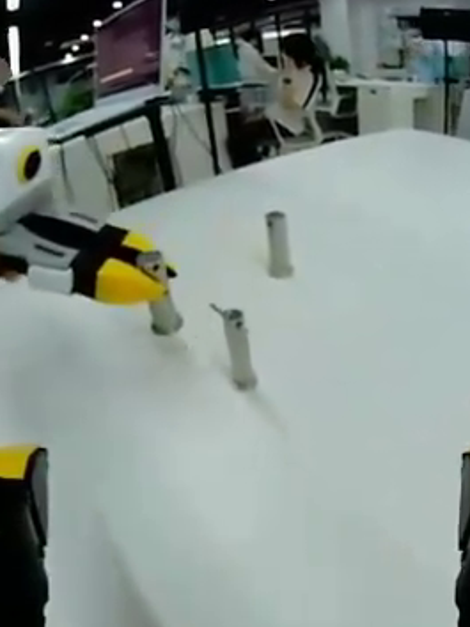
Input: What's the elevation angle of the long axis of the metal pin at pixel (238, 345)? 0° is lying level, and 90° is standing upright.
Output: 88 degrees
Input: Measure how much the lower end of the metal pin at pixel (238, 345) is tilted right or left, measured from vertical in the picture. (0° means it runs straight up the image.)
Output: 10 degrees right
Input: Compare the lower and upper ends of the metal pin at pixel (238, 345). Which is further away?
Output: Lower
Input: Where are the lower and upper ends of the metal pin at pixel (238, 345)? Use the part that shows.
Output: (246, 389) and (230, 302)
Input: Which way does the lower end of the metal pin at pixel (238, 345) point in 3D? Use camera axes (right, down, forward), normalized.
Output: [0.14, 0.80, 0.58]
